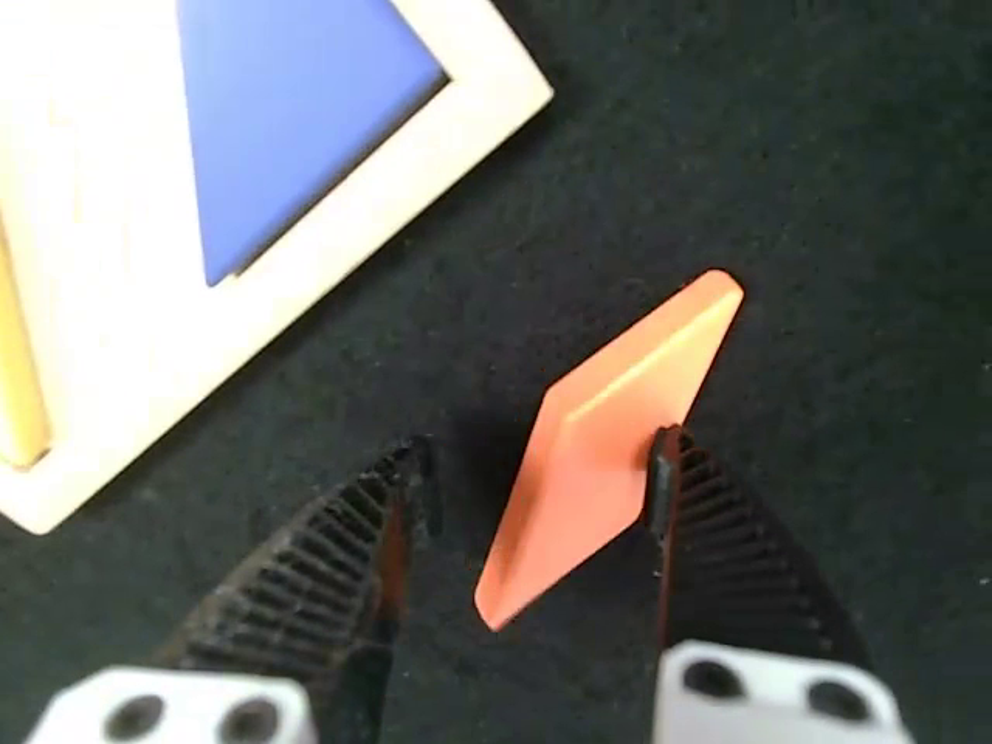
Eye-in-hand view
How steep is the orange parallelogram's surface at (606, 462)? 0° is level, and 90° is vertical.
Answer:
21°
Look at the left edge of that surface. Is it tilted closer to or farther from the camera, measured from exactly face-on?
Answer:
Closer
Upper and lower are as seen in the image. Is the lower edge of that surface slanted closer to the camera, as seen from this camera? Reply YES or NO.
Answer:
NO
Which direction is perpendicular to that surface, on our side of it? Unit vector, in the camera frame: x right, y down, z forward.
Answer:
x=0.34, y=0.54, z=-0.77
